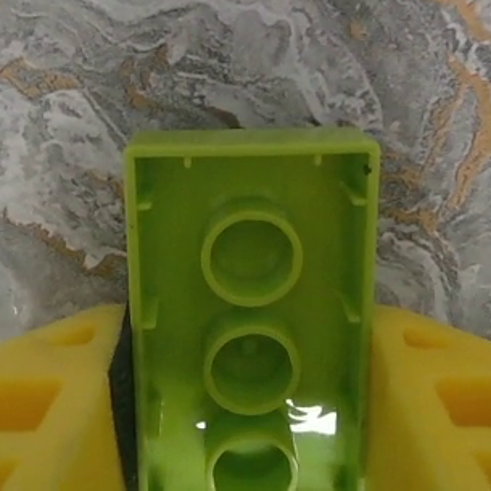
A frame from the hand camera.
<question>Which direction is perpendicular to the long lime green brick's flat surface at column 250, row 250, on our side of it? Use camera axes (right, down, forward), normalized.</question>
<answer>[0.09, 0.37, -0.92]</answer>
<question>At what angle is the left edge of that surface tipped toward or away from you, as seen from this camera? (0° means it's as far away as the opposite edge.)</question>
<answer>6° toward</answer>
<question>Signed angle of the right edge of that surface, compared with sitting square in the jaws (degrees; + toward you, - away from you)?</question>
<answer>-5</answer>
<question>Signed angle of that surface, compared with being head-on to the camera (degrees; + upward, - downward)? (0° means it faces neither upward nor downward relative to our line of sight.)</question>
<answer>-23</answer>
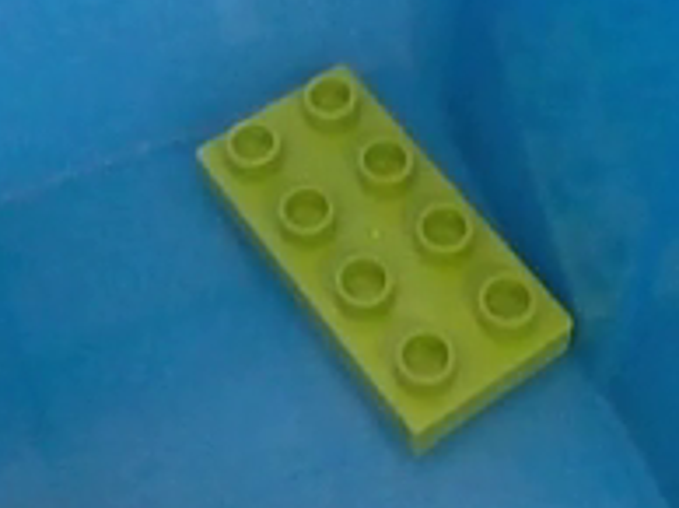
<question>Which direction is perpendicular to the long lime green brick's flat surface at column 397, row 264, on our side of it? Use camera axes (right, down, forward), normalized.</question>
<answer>[-0.08, -0.47, -0.88]</answer>
